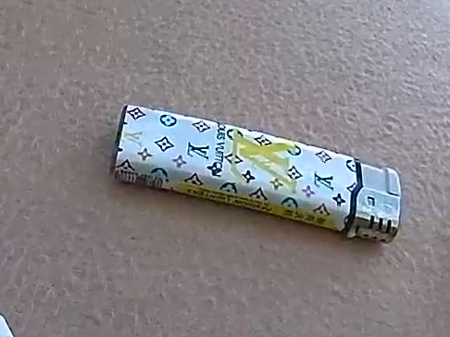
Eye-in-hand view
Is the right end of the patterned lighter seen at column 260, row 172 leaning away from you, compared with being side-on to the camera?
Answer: yes
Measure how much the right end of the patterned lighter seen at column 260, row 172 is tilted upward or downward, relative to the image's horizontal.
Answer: 17° down
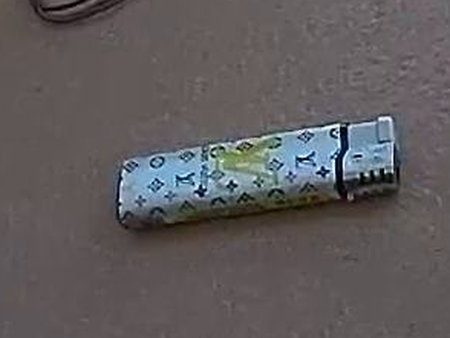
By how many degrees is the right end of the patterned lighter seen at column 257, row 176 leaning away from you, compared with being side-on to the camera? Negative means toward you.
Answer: -13
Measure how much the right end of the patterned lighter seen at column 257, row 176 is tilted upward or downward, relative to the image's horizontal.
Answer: 9° up
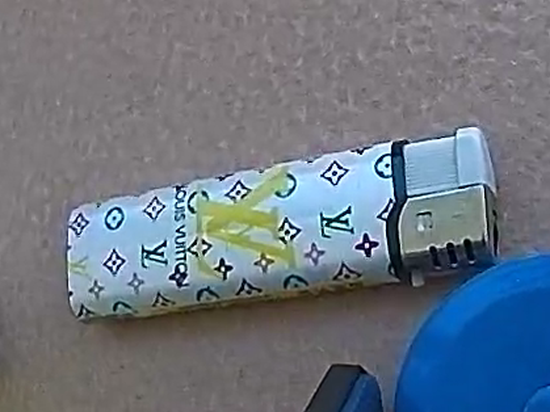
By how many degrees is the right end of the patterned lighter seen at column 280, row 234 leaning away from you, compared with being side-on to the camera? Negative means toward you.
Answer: -24
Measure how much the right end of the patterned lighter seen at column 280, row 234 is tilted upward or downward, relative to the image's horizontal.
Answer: 11° up
